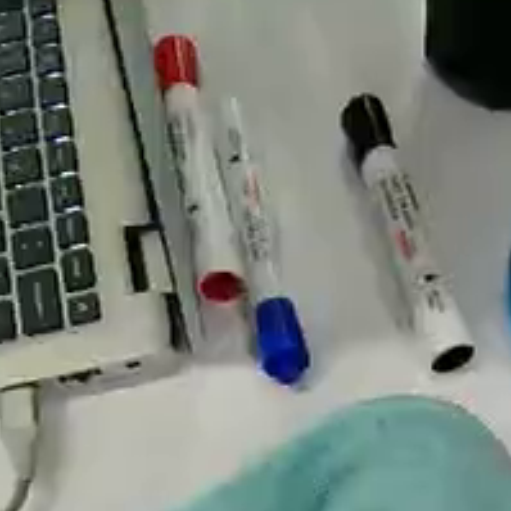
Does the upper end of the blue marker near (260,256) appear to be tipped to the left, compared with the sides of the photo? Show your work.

Ends: upper (225,100); lower (288,385)
Result: yes

